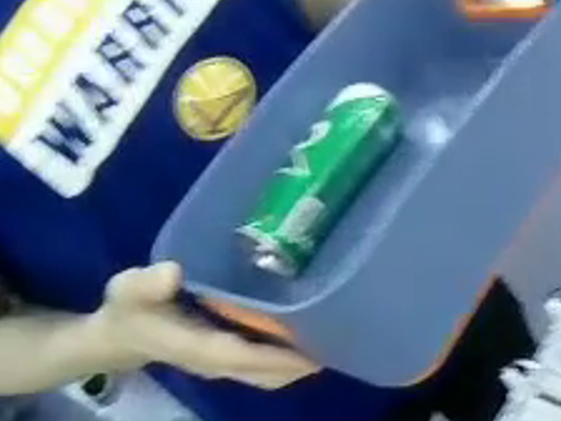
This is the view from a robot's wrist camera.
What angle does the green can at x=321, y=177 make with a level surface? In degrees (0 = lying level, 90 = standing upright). 0°
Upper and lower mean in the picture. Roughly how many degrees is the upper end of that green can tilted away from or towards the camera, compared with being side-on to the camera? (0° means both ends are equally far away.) away from the camera by 19°
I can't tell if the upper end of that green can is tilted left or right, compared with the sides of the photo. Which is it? right
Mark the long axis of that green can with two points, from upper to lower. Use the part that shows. x=388, y=92 and x=257, y=266
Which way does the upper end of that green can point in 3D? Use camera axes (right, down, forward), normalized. x=0.56, y=-0.78, z=0.27
